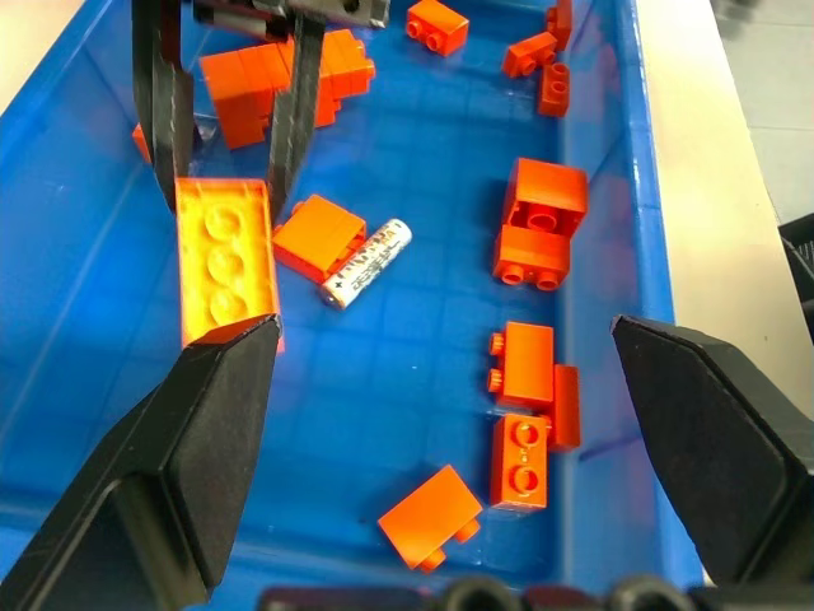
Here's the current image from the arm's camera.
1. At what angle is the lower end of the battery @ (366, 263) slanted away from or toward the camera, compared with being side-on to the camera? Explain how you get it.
Ends: lower (328, 303); upper (404, 224)
Axis, upper to lower (right, down, forward): [-0.61, 0.69, -0.38]
Result: toward the camera by 23 deg
